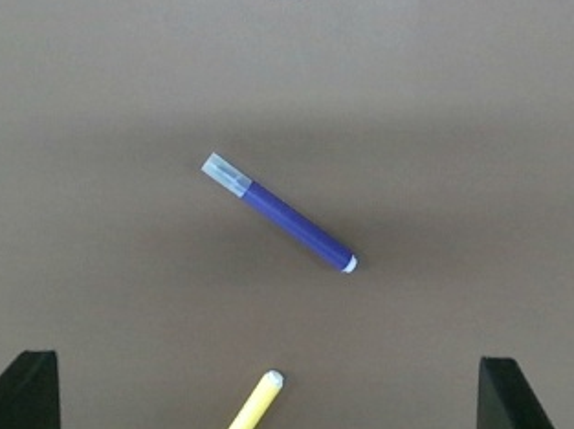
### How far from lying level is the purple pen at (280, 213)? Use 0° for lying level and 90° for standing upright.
3°

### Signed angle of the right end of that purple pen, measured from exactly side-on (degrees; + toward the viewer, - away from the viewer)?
-5

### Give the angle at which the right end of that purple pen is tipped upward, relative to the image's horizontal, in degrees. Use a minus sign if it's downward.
-35

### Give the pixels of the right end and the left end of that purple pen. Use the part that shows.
(356, 266) and (206, 161)

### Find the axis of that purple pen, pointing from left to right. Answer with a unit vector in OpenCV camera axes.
[0.82, 0.57, 0.09]

